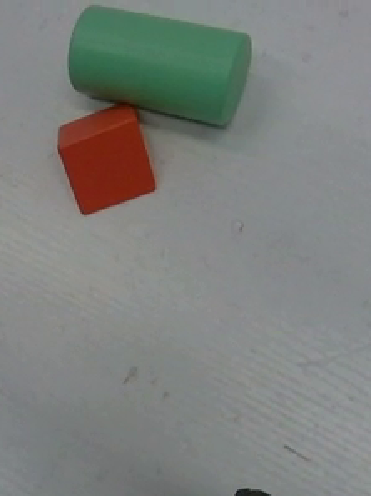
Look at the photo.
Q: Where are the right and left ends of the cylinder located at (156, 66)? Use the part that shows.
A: (243, 87) and (69, 46)
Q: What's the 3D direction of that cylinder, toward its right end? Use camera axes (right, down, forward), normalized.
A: [0.93, 0.31, -0.18]
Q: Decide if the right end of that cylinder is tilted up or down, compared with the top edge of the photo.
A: Down
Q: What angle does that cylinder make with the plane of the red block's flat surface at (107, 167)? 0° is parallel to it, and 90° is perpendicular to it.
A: 30 degrees
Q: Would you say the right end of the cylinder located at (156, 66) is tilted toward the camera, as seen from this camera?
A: Yes
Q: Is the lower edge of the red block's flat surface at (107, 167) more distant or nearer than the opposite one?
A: More distant
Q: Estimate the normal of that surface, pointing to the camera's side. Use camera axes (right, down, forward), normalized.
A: [0.23, 0.41, -0.88]
